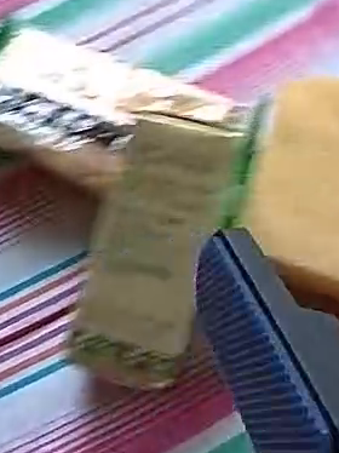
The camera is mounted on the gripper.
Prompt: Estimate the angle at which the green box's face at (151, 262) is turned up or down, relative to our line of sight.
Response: 0°

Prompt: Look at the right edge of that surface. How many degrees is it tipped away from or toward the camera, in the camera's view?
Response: Toward by 9°

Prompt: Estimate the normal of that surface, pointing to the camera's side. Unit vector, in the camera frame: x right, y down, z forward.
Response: (-0.13, -0.05, -0.99)

